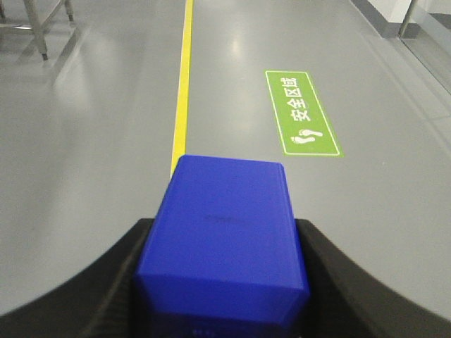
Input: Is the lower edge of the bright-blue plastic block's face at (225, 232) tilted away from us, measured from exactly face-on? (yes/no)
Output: No.
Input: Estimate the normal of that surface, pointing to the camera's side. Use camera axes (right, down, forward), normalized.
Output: [0.06, -0.90, -0.44]
